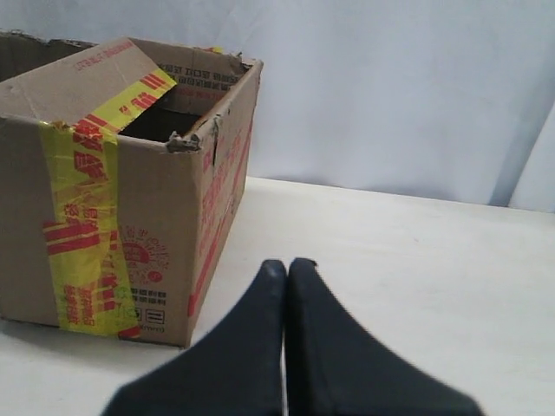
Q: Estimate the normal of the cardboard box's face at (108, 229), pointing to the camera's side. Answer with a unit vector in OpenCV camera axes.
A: x=-0.06, y=0.53, z=-0.85
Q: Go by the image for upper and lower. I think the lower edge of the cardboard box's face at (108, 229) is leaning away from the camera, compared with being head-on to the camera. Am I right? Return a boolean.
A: True
